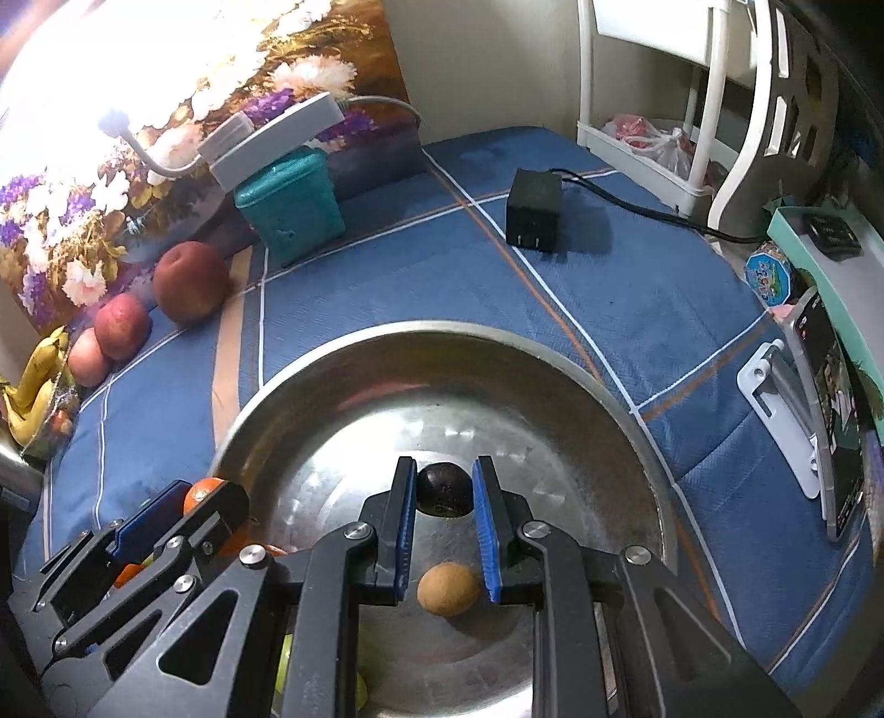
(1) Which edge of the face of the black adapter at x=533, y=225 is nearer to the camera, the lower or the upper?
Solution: Upper.
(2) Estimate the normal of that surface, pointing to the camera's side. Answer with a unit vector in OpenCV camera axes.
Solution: (-0.25, 0.81, -0.54)
